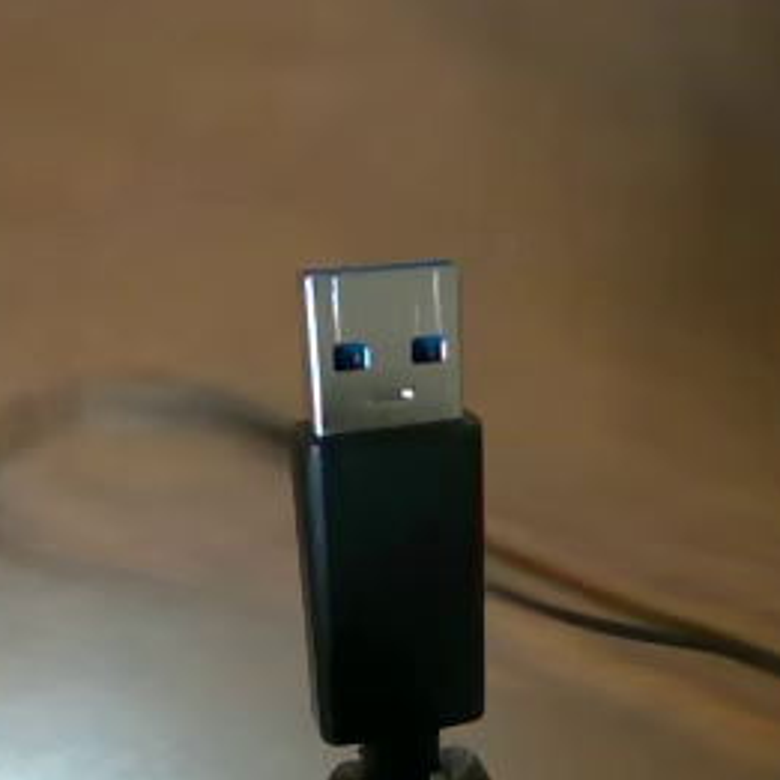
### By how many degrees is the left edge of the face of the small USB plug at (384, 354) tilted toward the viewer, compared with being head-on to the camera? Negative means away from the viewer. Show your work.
Normal (right, down, forward): (0.23, 0.06, -0.97)
Result: 13

